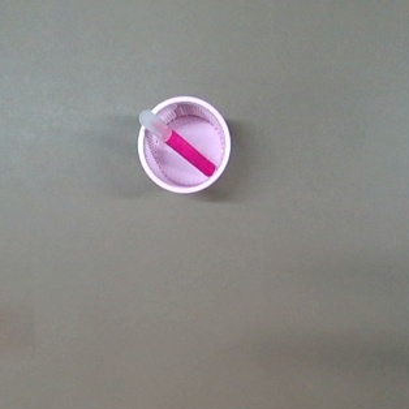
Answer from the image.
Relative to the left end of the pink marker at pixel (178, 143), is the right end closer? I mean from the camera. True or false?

False

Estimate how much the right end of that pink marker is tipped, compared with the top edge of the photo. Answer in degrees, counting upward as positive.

-39

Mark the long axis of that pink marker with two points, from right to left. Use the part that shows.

(213, 172) and (141, 113)

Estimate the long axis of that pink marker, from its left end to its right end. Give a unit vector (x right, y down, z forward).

[0.50, 0.34, 0.79]

